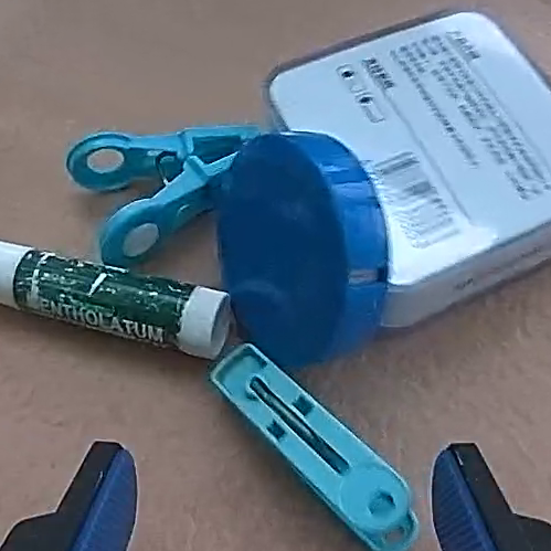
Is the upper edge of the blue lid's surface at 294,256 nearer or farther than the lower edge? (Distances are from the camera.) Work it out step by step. Normal (right, down, forward): (-0.78, 0.19, -0.60)
Result: Nearer.
